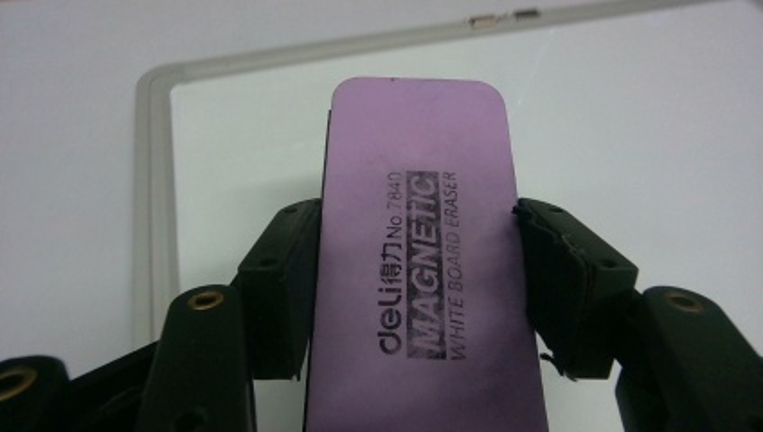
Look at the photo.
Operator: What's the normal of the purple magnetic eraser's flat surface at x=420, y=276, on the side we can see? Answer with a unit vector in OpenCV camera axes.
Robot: x=0.03, y=-0.40, z=-0.92
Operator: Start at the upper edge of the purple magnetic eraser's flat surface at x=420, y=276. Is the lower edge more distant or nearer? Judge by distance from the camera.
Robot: nearer
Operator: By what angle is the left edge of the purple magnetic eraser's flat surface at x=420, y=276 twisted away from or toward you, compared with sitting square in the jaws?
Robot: toward by 2°
